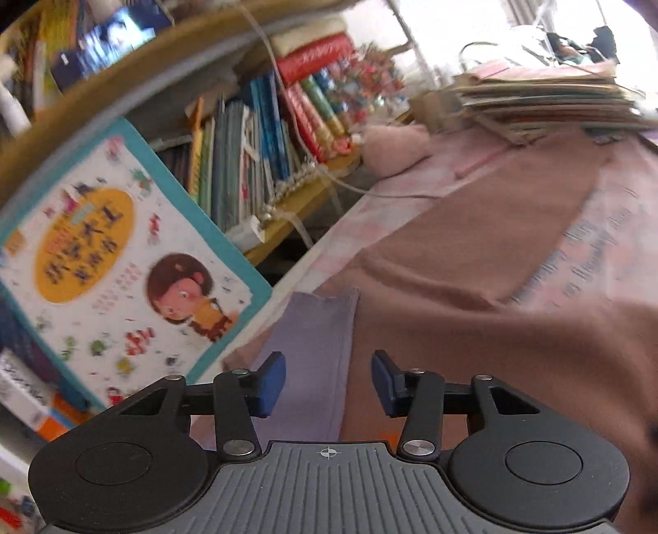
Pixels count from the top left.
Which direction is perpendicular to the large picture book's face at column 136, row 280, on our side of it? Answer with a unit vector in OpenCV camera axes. [0.47, -0.10, -0.88]
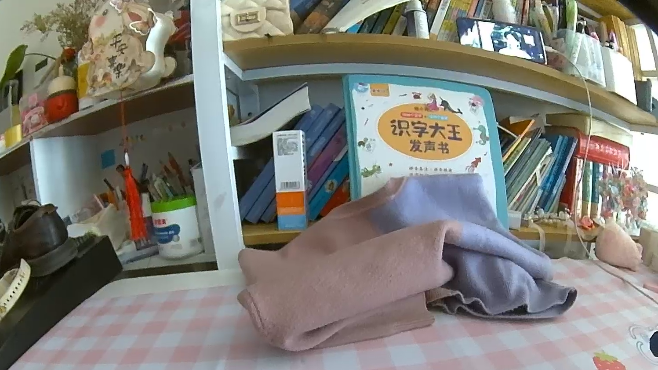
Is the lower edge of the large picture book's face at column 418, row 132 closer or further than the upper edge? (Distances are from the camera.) Closer
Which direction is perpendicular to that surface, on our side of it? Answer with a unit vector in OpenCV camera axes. [0.04, -0.20, -0.98]
